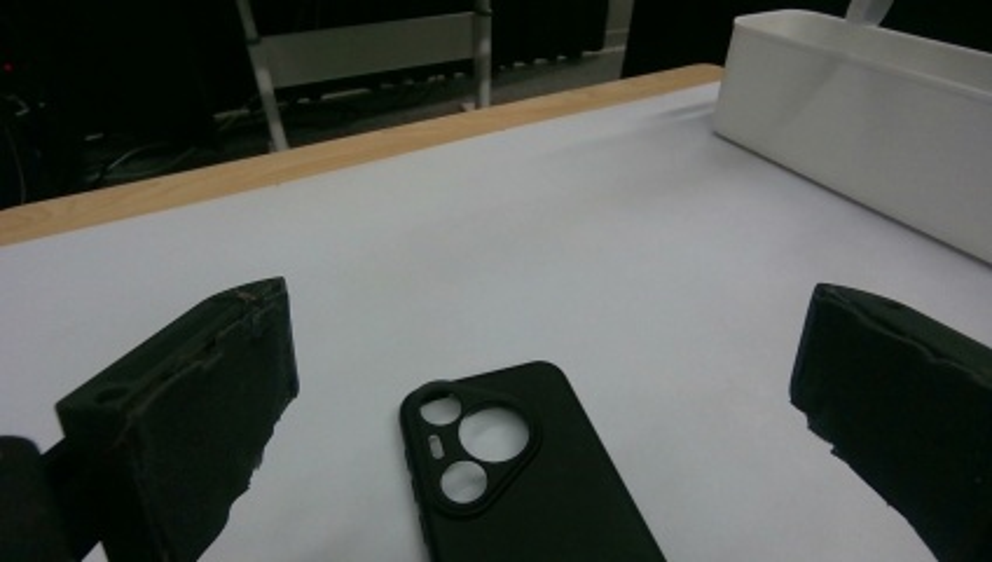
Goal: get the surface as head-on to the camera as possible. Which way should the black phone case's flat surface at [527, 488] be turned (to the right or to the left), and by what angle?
turn it left by 5°
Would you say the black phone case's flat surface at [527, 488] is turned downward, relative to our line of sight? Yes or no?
no
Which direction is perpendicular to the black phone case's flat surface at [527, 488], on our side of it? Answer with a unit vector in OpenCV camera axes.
(0.03, -0.76, -0.64)
